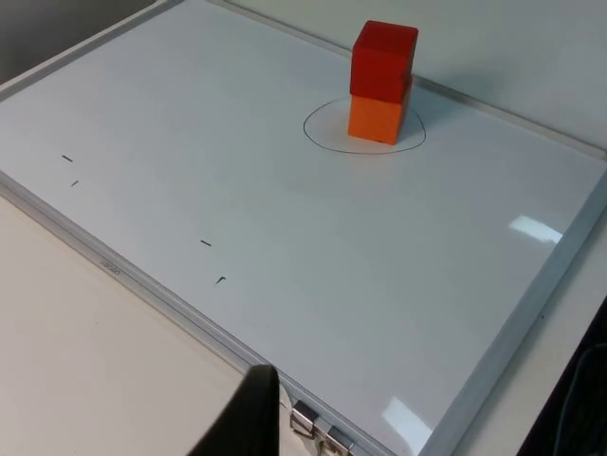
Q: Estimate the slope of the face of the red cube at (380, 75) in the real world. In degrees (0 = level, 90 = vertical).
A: 88 degrees.
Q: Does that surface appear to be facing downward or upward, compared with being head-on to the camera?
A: Down.
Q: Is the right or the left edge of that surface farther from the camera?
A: Left.
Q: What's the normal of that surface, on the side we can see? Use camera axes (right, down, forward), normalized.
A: x=-0.33, y=0.69, z=-0.65
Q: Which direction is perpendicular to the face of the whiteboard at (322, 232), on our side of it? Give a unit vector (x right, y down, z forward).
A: x=-0.03, y=-0.67, z=-0.74
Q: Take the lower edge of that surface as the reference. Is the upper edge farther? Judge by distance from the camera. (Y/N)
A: Y
